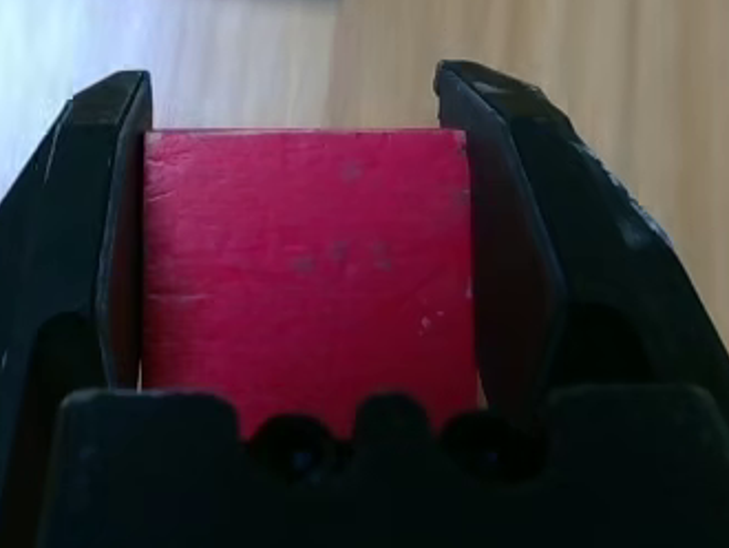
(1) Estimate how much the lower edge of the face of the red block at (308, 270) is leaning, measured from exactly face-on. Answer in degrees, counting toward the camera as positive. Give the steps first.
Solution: Normal (right, down, forward): x=0.19, y=0.00, z=-0.98
Result: 0
